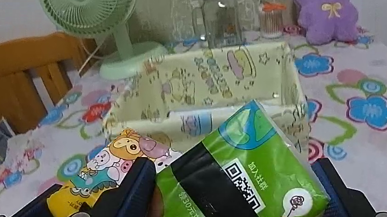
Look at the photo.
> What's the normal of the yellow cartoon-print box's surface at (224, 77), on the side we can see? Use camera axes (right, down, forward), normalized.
x=-0.20, y=0.48, z=-0.86
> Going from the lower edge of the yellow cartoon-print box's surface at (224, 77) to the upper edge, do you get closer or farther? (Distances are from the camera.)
closer
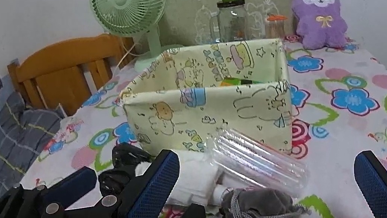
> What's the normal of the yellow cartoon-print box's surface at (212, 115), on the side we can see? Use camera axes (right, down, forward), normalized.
x=-0.25, y=0.56, z=-0.79
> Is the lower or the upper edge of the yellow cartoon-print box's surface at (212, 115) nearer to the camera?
the upper edge
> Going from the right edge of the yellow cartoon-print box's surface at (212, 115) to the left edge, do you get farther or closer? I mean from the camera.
farther
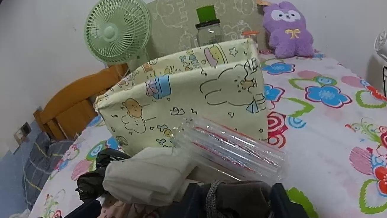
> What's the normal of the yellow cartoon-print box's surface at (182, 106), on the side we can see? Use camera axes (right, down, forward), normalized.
x=-0.20, y=0.50, z=-0.84
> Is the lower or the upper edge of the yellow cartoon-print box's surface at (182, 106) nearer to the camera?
the upper edge
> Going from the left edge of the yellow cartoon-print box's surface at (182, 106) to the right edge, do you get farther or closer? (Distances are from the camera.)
closer
